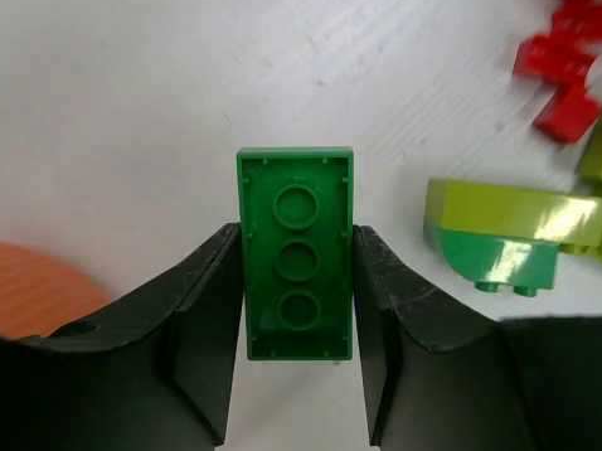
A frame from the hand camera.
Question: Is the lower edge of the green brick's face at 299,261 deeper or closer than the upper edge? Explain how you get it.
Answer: Normal (right, down, forward): x=-0.07, y=0.25, z=-0.96
Result: Deeper

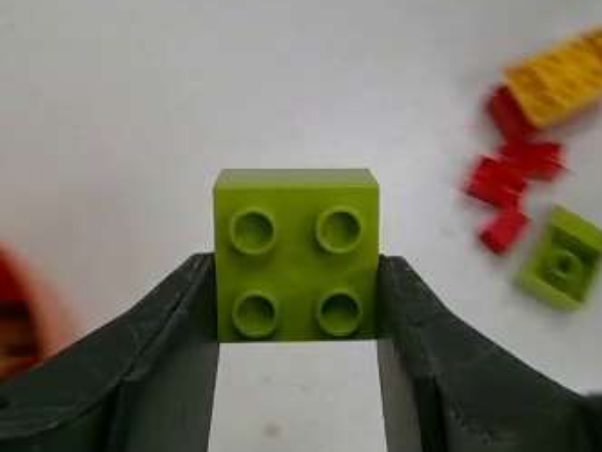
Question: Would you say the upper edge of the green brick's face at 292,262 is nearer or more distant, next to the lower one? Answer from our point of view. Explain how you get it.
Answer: Normal (right, down, forward): x=0.04, y=0.23, z=-0.97
Result: Nearer

